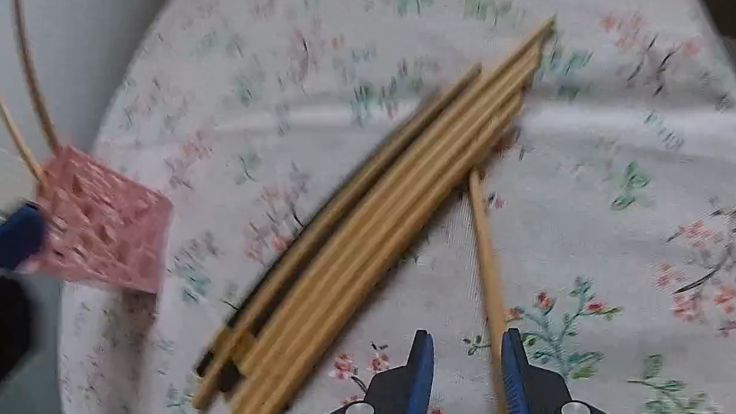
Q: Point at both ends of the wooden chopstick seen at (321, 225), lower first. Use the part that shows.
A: (189, 403) and (481, 66)
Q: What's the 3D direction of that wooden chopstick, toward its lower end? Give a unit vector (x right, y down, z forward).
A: x=-0.68, y=0.73, z=0.04
